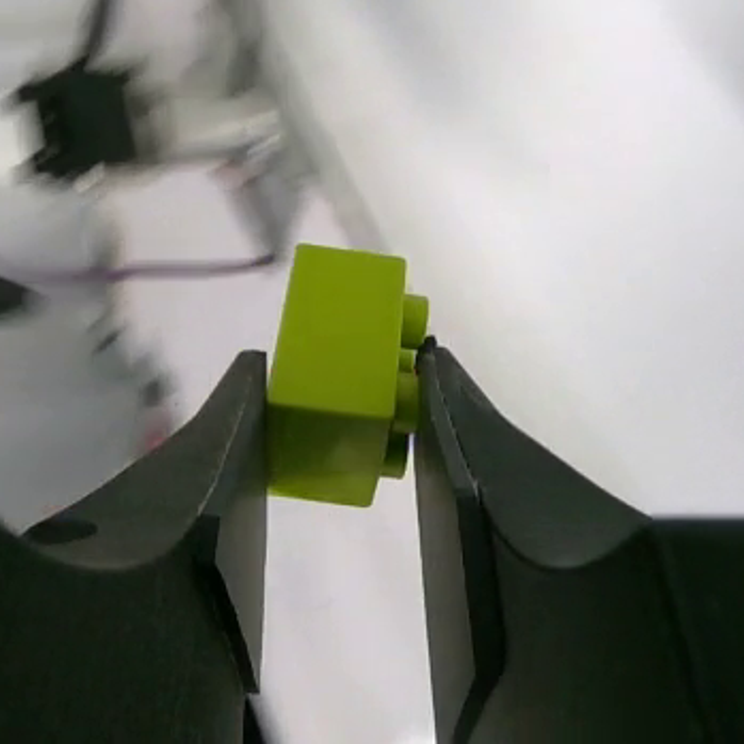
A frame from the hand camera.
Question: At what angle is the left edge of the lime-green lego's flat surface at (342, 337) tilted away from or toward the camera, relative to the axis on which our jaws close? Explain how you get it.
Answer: Normal (right, down, forward): [0.04, -0.55, -0.84]
Line between the fingertips: [1.00, -0.01, 0.02]
Result: 1 degree toward the camera.

